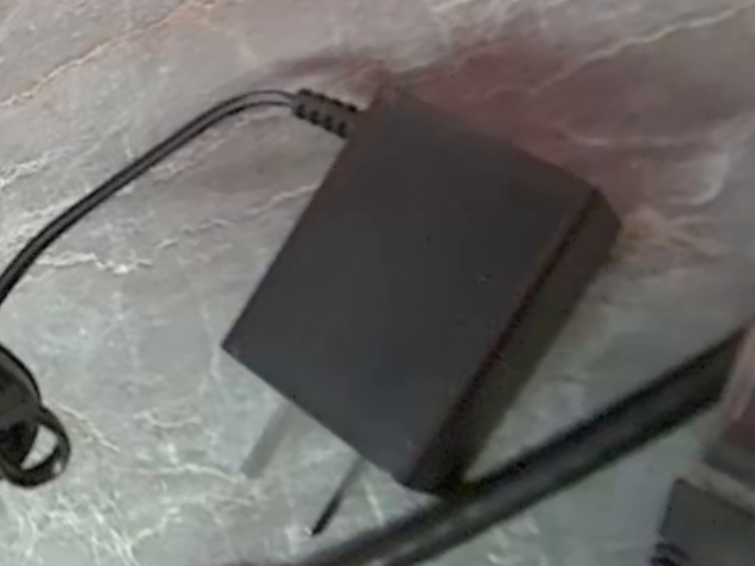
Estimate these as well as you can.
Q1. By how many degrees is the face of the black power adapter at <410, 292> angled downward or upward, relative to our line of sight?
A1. Up by 11 degrees.

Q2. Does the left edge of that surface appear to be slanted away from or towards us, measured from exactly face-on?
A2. Away.

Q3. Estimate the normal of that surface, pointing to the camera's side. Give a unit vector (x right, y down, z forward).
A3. (-0.29, -0.19, -0.94)

